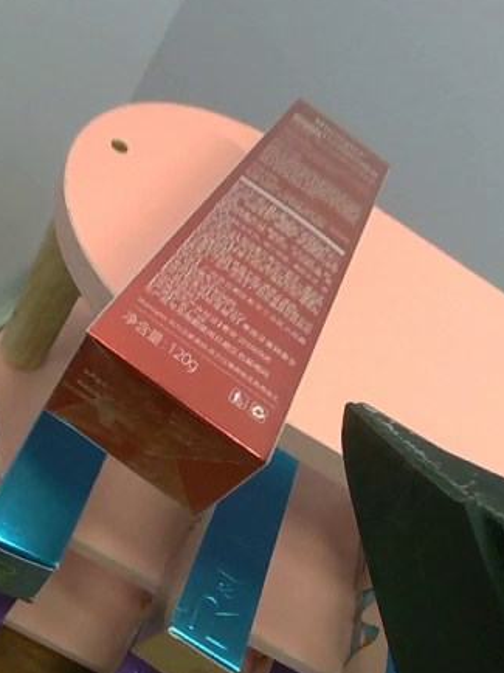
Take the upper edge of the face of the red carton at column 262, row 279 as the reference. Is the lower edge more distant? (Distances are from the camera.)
No

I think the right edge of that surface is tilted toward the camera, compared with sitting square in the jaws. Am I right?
No

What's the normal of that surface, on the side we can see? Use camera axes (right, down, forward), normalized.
x=0.50, y=-0.56, z=-0.66

